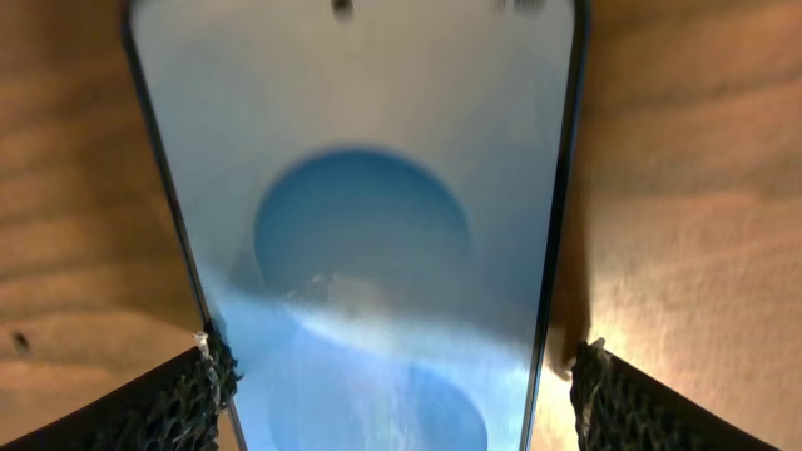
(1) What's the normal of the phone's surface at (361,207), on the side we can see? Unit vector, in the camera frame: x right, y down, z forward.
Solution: x=-0.05, y=0.39, z=-0.92
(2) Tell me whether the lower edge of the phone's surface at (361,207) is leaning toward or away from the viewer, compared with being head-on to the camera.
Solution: Away.
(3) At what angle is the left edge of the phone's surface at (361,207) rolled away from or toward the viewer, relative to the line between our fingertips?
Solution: 3 degrees away.
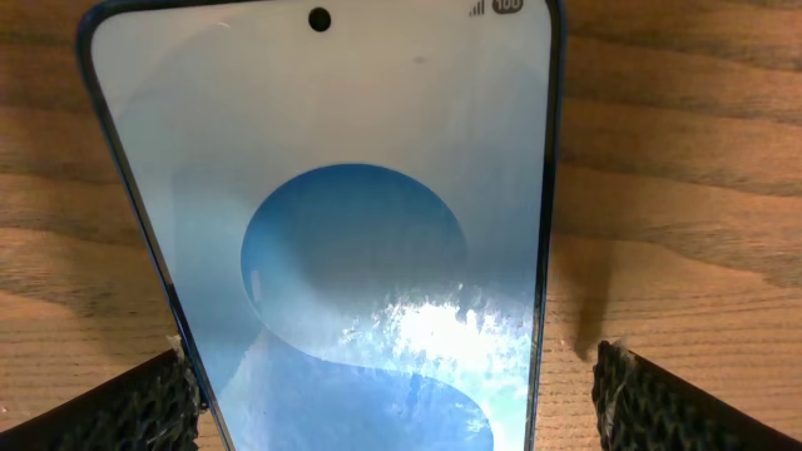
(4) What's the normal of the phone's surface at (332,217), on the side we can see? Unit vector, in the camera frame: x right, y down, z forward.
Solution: x=0.05, y=0.38, z=-0.92
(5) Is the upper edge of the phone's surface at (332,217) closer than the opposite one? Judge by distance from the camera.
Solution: Yes.
